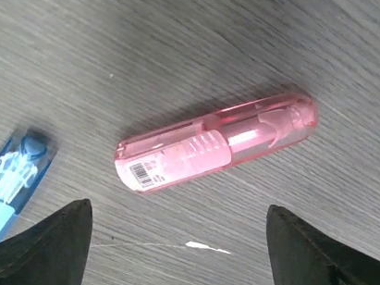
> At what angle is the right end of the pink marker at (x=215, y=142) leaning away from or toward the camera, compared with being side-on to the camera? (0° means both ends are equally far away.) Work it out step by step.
Ends: right (x=316, y=108); left (x=118, y=175)
Axis, left to right (right, down, forward): x=0.93, y=-0.32, z=-0.19
Result: Toward by 8 degrees.
